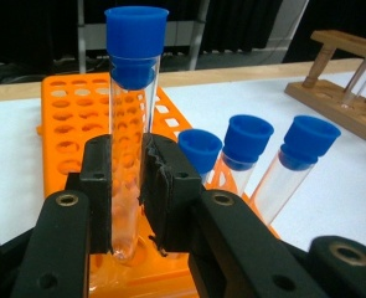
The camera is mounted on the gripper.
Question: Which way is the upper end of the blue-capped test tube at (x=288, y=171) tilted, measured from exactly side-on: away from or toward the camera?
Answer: Toward the camera.

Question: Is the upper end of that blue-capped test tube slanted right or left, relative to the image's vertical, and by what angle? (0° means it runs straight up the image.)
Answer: 34 degrees right.

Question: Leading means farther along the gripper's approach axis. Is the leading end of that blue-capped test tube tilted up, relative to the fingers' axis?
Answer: No.

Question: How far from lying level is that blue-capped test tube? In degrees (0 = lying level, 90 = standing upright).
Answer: 88 degrees.

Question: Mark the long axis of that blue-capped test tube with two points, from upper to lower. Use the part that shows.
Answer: (x=322, y=120) and (x=256, y=218)

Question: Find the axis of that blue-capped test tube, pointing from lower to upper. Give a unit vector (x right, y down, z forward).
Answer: (0.21, -0.76, -0.61)

